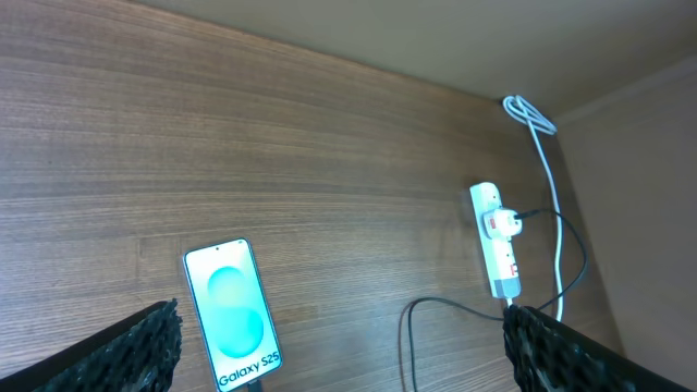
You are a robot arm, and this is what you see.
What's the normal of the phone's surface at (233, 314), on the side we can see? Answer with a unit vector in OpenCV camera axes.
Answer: [0.50, -0.29, -0.82]
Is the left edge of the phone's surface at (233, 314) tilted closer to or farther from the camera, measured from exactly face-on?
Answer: closer
